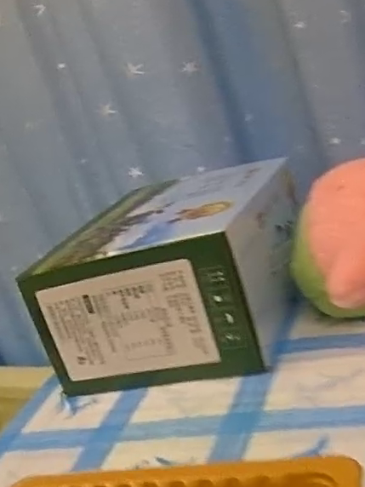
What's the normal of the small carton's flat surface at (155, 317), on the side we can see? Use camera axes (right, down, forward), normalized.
(-0.32, 0.33, -0.89)

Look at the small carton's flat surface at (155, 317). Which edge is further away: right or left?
left

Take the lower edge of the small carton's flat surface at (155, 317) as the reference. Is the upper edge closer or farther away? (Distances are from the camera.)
closer

